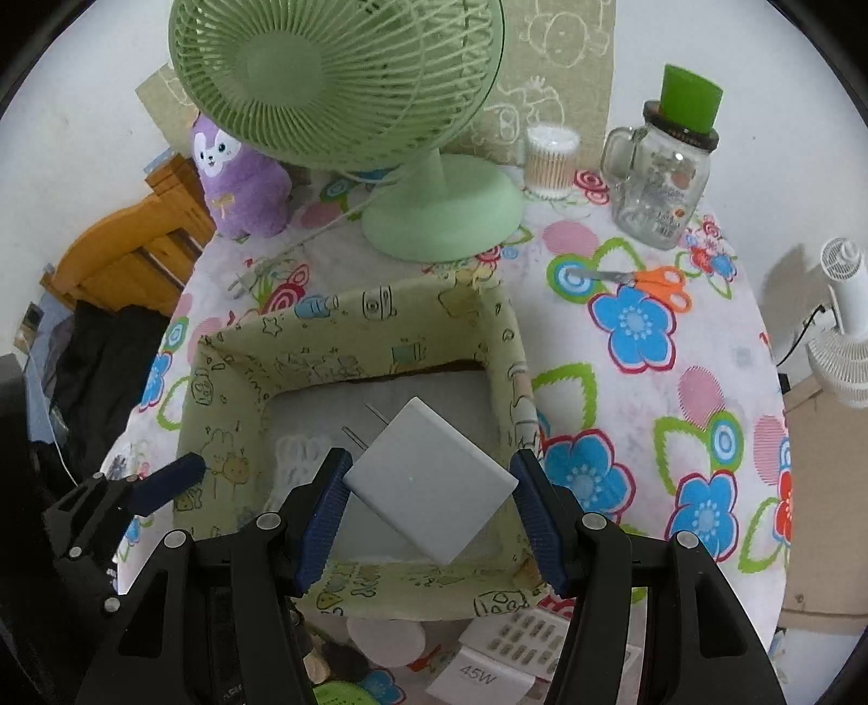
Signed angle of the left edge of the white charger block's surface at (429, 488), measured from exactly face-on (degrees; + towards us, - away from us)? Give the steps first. Normal (right, down, forward): (-0.03, -0.39, -0.92)
Result: -2
